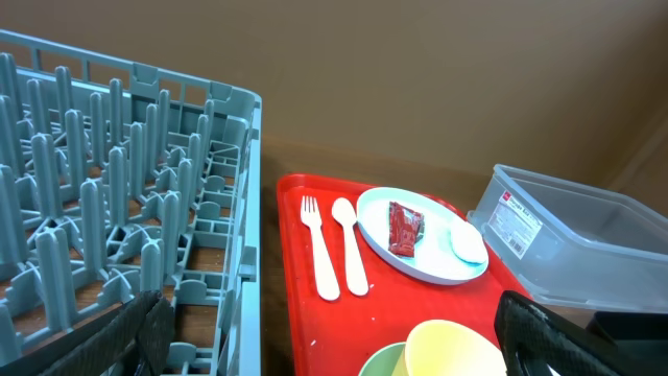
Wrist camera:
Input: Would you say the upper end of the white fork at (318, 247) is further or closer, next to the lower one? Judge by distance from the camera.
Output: further
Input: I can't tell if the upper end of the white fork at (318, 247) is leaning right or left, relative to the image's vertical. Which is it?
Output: left
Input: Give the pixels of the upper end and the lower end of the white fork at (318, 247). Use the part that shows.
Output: (306, 196) and (331, 300)
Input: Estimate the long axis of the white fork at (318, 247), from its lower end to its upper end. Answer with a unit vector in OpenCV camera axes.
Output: x=-0.20, y=-0.56, z=0.80
